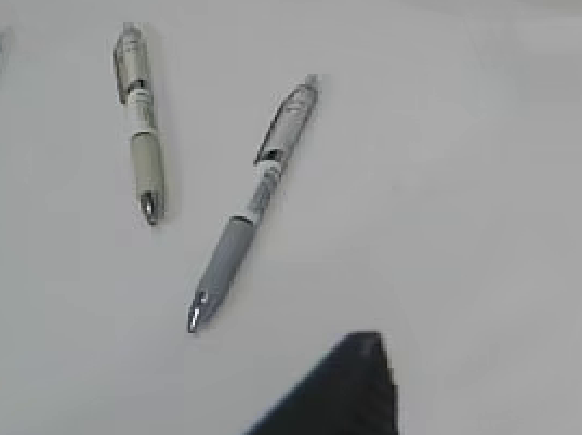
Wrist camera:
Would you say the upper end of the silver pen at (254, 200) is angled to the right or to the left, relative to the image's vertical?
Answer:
right
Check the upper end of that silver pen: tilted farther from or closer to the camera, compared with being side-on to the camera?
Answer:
farther
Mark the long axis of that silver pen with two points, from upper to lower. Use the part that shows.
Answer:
(312, 74) and (192, 333)
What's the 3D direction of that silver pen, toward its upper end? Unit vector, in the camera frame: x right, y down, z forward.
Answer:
[0.32, -0.80, 0.51]
